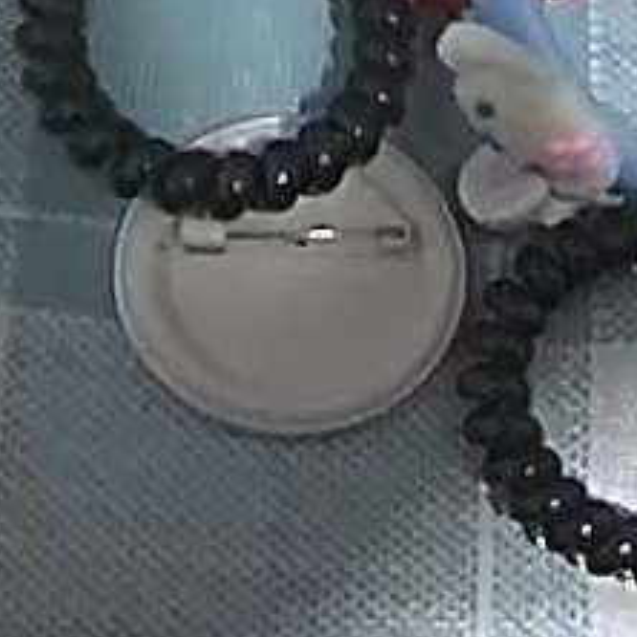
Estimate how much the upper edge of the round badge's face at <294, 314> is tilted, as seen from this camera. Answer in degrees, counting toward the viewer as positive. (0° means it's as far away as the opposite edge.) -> -12
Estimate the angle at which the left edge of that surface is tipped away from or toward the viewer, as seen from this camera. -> 6 degrees toward
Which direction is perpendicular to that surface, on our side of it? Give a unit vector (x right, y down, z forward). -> (0.12, -0.21, -0.97)
